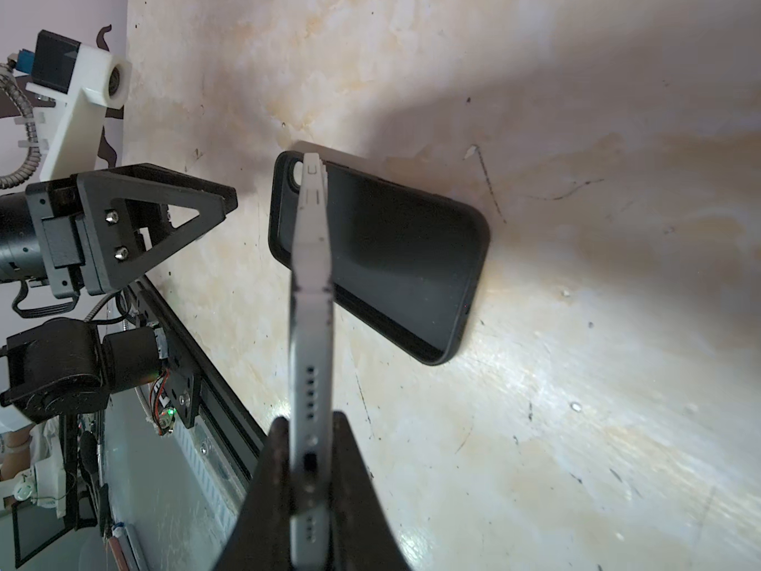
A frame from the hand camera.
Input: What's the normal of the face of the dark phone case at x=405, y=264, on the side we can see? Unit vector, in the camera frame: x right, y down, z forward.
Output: x=-0.65, y=0.17, z=-0.74
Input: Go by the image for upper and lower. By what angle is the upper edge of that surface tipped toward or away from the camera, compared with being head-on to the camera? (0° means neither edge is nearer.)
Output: 10° toward
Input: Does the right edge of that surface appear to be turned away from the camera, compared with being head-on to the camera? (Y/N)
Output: N
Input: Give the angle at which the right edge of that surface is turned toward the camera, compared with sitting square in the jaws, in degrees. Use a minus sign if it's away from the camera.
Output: 52
